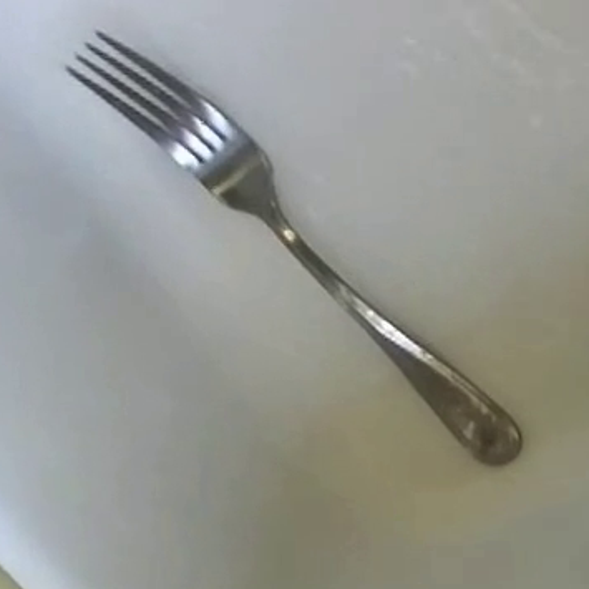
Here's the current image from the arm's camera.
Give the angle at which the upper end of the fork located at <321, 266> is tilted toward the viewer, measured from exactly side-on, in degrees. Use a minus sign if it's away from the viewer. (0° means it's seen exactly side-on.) 3
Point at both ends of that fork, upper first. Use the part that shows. <94, 34> and <512, 461>
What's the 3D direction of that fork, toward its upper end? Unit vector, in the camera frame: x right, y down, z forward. x=-0.70, y=-0.71, z=-0.05
